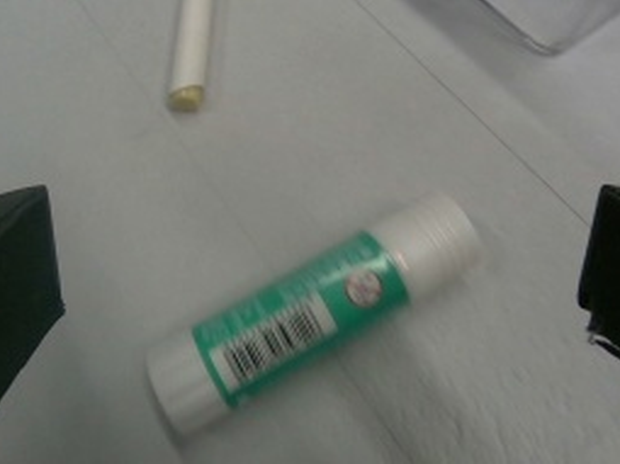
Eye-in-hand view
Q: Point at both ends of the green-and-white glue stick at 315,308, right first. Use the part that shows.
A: 468,218 and 158,400
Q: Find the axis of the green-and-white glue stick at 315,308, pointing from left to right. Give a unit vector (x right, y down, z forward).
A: (0.86, -0.48, 0.19)
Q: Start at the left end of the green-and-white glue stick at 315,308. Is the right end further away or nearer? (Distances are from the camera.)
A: Further away.
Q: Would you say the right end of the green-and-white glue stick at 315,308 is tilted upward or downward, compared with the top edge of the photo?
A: Up.
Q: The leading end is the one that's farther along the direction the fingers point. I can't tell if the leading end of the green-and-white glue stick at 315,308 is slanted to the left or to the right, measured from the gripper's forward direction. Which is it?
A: Right.
